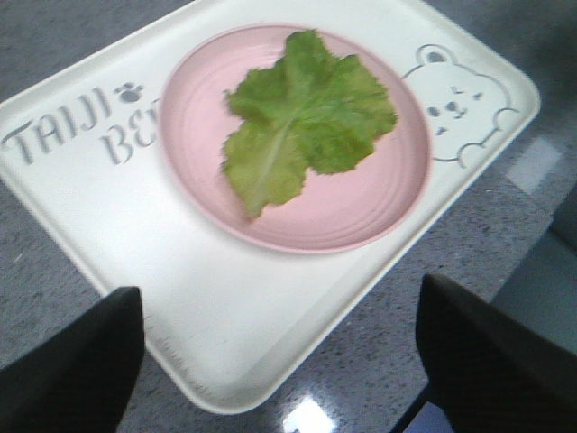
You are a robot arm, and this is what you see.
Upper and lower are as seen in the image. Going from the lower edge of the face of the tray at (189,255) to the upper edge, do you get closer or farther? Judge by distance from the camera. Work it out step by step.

Normal (right, down, forward): (0.14, -0.40, -0.90)
Result: farther

